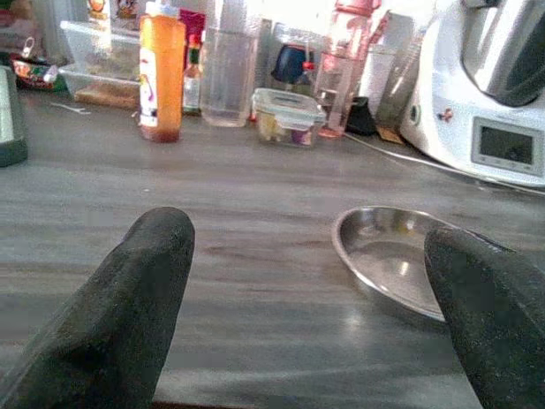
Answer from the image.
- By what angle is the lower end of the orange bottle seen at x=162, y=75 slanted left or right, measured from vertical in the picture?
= left by 2°
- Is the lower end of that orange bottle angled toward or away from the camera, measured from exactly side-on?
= away
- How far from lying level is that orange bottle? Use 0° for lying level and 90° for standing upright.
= 89°
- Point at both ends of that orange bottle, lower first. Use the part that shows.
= x=159, y=142 and x=165, y=2
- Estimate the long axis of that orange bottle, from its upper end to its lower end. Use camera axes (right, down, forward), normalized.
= x=-0.18, y=0.88, z=0.43
